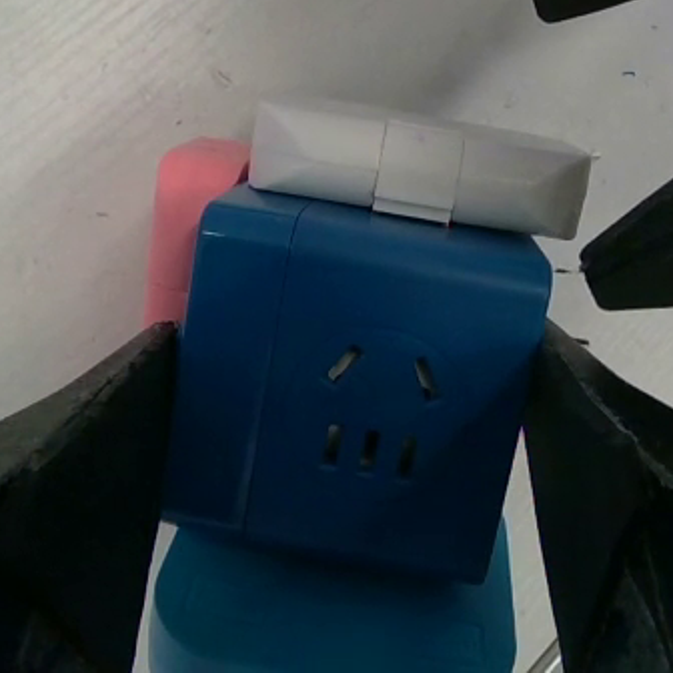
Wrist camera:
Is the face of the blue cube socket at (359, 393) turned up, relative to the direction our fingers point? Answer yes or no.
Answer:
Yes.
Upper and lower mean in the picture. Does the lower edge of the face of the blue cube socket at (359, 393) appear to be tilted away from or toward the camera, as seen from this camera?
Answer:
Away.
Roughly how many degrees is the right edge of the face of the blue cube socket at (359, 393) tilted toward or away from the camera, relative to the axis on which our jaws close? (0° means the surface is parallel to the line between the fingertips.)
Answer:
Toward by 2 deg.
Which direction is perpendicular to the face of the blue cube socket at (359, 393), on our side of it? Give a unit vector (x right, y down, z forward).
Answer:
[-0.10, 0.30, -0.95]
